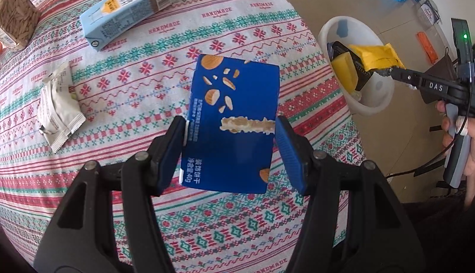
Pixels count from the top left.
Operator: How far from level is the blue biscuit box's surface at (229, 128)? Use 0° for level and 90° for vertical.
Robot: 7°.
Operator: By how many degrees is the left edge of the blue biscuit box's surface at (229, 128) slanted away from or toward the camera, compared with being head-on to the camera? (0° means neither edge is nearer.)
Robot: 5° toward the camera.
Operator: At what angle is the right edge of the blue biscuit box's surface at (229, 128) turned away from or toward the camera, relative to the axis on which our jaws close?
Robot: 4° away from the camera.
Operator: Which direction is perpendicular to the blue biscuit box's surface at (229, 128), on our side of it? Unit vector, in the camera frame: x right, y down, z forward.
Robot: x=0.12, y=0.05, z=-0.99
